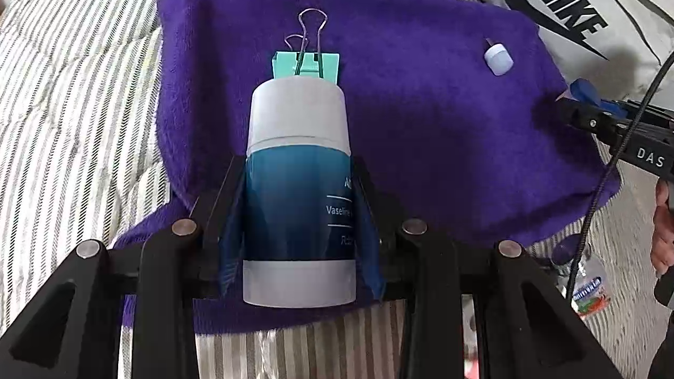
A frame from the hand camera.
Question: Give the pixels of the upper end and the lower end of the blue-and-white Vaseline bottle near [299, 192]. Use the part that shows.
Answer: [299, 75] and [300, 307]

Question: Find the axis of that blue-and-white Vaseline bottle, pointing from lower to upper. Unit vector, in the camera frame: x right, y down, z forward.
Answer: [-0.05, -0.97, 0.22]

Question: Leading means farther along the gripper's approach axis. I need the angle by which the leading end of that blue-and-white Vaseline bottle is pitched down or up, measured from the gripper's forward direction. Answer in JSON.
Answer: {"direction": "up", "degrees": 43}

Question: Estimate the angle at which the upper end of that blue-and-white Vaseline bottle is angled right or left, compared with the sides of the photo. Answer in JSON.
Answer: {"direction": "none", "degrees": 0}

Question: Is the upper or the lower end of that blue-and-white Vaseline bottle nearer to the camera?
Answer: The lower end.

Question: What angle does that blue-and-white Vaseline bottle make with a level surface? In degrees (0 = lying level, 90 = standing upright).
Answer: 3°.

